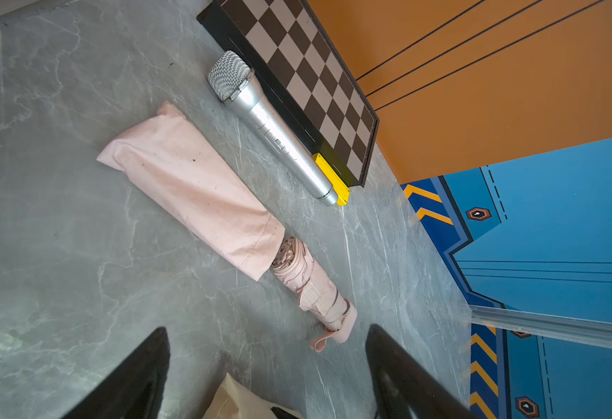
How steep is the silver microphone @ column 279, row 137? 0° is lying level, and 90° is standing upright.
5°

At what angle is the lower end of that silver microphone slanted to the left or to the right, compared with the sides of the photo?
To the right by 40°

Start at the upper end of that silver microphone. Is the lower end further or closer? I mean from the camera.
Further

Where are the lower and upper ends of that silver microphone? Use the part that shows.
column 334, row 204 and column 216, row 61

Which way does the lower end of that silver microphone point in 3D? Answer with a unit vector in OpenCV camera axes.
x=0.56, y=0.56, z=0.62

